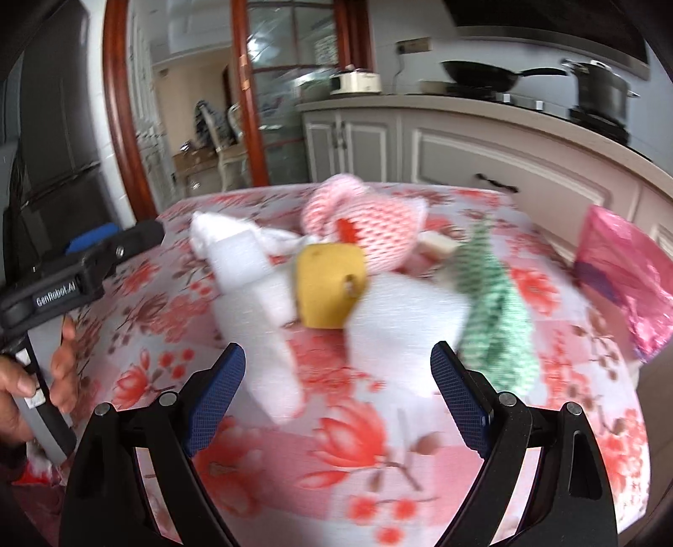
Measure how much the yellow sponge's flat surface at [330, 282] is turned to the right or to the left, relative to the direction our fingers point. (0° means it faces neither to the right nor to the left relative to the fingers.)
To the left by 2 deg

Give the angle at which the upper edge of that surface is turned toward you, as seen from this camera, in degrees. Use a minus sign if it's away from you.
4

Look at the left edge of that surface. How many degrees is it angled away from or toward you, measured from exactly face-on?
Away from me by 4 deg

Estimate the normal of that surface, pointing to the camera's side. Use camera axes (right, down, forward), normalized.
[-0.04, 0.03, -1.00]

